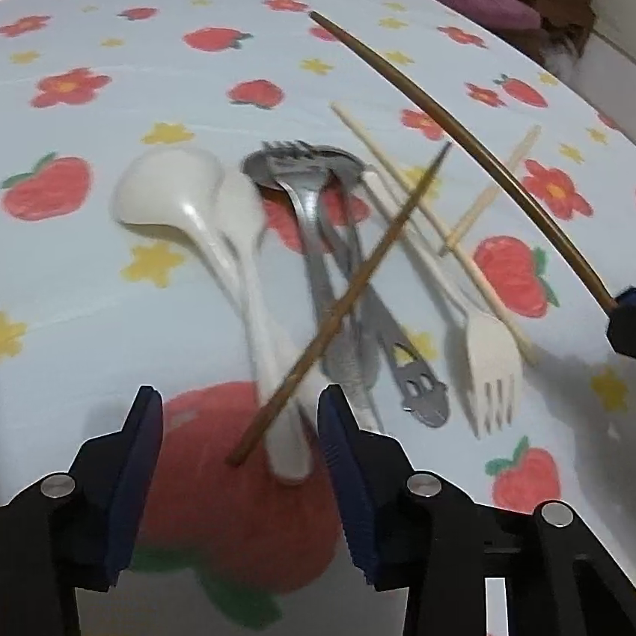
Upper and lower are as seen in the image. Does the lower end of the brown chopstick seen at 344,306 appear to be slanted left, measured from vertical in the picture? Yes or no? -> yes
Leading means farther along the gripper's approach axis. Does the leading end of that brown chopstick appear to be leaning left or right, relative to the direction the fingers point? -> right
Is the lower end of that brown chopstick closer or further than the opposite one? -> closer
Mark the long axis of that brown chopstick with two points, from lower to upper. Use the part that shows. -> 229,464 and 448,142
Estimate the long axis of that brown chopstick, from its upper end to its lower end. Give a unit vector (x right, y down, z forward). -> x=-0.49, y=0.68, z=-0.54
